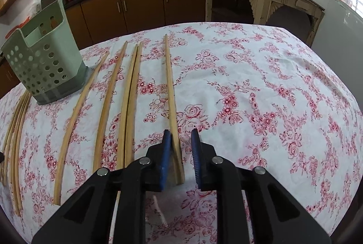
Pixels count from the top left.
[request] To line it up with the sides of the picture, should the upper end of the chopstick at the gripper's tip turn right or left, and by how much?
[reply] turn it 5° right
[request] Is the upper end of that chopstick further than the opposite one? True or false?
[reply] true
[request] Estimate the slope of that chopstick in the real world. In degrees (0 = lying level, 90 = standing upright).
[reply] 0°
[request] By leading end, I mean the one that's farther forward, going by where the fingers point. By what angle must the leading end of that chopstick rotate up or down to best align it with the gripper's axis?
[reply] turn it 36° down
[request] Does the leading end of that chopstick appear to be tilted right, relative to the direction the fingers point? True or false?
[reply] false
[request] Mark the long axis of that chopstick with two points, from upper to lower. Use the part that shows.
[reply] x=166, y=34 and x=180, y=184
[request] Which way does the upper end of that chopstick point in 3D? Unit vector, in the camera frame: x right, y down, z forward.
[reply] x=-0.11, y=-0.86, z=0.50
